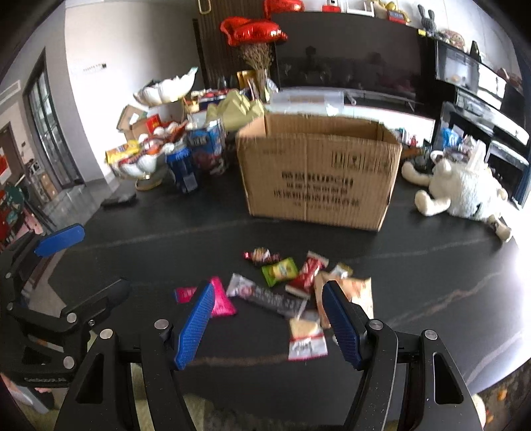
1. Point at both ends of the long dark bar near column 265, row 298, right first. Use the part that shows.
column 303, row 313 and column 229, row 281
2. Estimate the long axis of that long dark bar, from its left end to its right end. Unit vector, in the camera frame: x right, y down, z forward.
[0.88, 0.24, -0.42]
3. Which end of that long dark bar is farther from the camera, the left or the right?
left
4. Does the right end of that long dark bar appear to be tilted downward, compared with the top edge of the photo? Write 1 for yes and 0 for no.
1
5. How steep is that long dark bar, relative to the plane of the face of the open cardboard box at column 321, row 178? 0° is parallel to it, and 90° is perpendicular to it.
11 degrees
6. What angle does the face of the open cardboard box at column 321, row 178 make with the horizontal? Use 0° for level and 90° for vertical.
89 degrees
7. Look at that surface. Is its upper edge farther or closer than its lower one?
closer
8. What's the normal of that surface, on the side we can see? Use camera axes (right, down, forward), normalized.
[-0.29, 0.66, -0.69]
